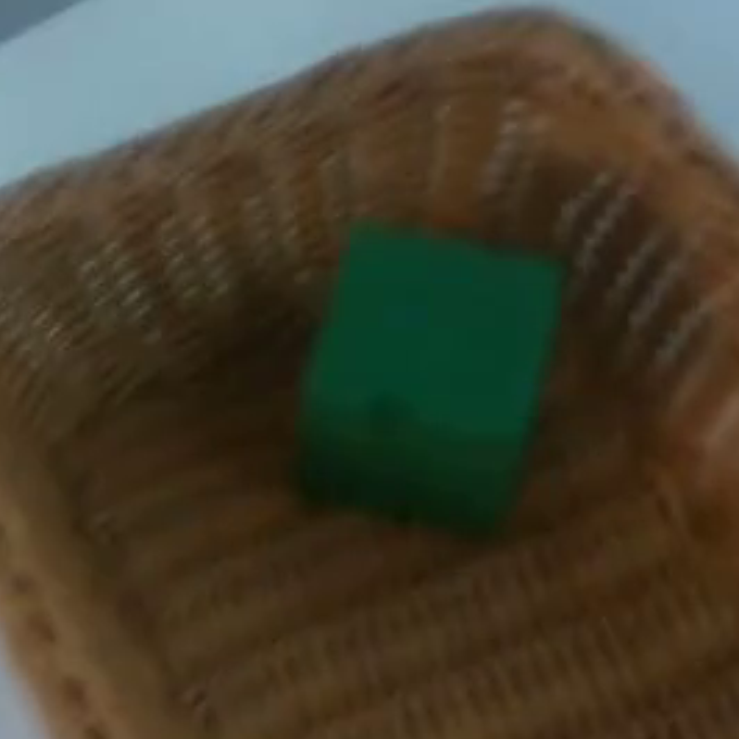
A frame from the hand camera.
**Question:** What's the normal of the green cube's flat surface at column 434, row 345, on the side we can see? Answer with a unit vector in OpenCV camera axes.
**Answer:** x=0.05, y=-0.50, z=-0.86

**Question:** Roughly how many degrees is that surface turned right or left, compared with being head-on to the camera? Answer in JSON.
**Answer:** {"direction": "right", "degrees": 6}

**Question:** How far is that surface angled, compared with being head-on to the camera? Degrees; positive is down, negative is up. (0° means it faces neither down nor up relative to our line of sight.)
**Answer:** -31

